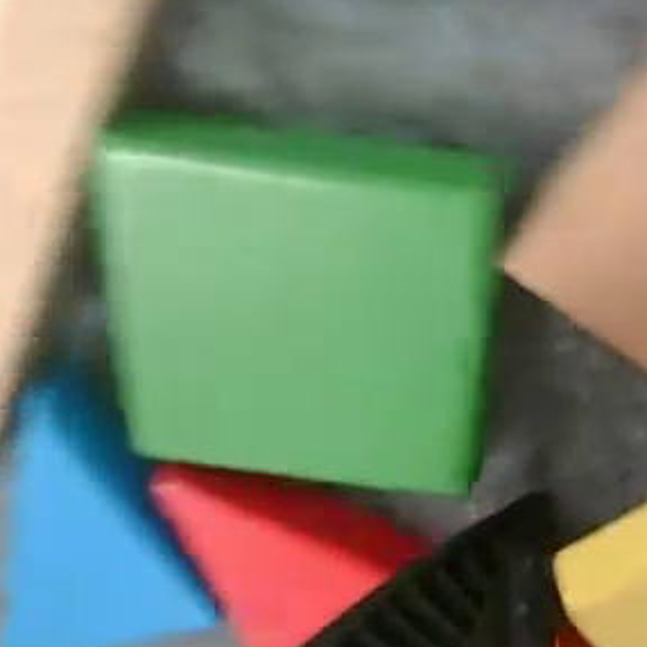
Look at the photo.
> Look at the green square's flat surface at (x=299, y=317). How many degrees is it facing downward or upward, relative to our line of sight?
28° down
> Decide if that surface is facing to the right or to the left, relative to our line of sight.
left
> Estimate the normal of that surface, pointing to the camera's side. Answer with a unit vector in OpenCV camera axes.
(-0.30, 0.45, -0.84)
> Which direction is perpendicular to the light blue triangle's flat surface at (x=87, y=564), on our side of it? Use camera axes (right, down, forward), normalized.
(-0.24, 0.50, -0.83)
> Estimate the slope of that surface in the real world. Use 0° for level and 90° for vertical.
4°
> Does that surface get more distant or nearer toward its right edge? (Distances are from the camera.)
nearer
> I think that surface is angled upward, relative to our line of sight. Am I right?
no
